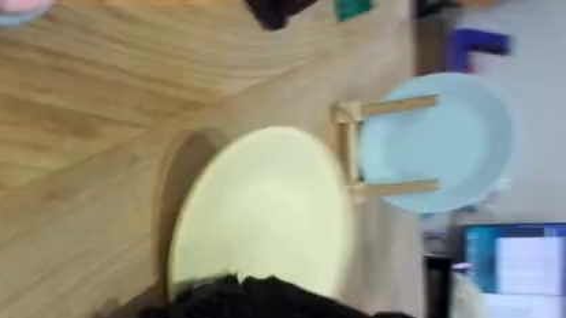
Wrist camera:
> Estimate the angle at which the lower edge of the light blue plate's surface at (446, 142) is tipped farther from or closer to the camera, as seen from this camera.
1 degree closer
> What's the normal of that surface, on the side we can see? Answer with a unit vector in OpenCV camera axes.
x=-0.17, y=0.00, z=-0.99
